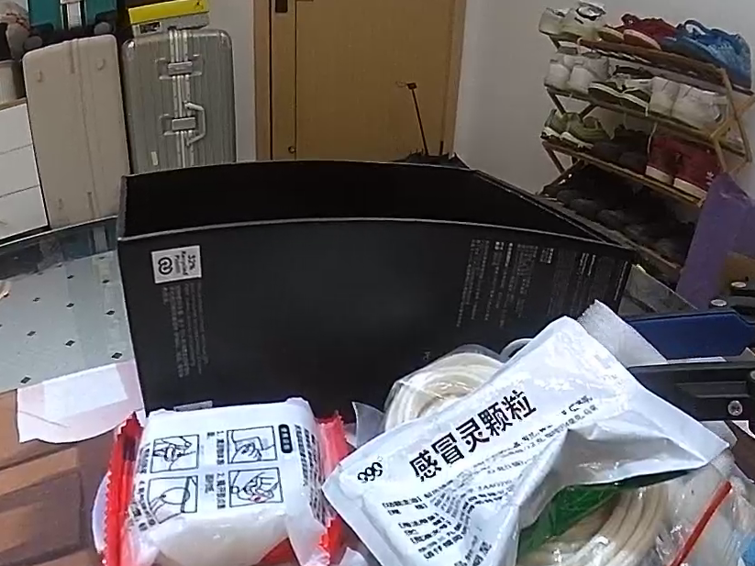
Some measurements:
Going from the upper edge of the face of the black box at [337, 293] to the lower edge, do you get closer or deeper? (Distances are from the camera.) deeper
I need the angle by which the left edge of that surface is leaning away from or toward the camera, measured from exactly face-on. toward by 19 degrees
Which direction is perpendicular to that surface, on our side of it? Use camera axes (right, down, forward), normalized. [0.37, 0.32, -0.87]
